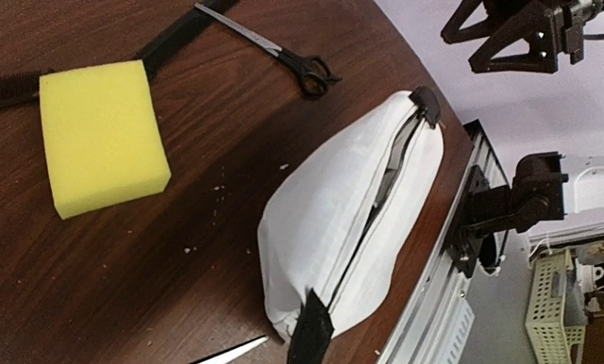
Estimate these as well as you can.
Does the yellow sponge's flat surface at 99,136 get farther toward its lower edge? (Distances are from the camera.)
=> Nope
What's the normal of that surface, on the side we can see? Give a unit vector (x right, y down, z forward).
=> x=0.56, y=-0.31, z=-0.77
